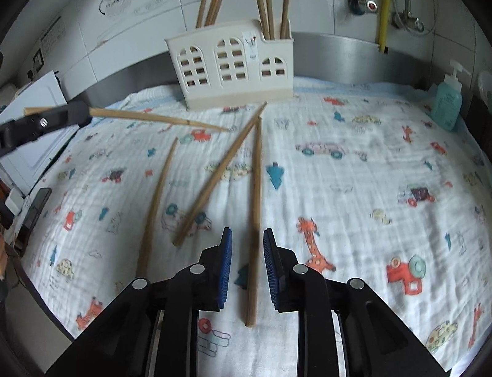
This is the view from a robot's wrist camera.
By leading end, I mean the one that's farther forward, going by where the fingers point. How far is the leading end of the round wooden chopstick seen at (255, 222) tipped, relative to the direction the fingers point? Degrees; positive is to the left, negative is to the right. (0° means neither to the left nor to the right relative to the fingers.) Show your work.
Ends: upper (258, 117); lower (250, 327)
Axis, lower to upper (right, down, forward): [0.06, -0.78, 0.63]
Fingers: [0.00, -0.27, 0.96]
Result: -4
